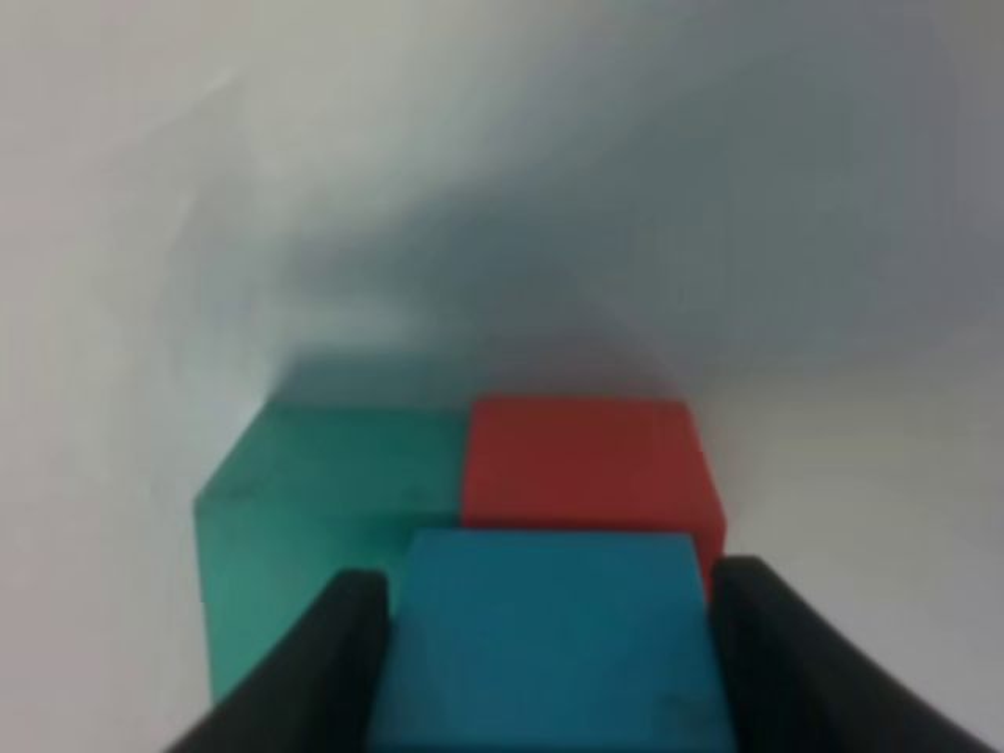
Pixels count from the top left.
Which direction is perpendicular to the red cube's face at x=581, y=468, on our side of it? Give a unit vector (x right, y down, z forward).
[0.02, -0.90, -0.43]
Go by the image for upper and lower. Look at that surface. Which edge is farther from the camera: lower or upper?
The upper edge.
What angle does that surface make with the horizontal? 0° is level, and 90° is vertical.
82°.
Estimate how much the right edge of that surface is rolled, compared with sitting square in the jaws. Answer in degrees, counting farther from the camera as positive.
0
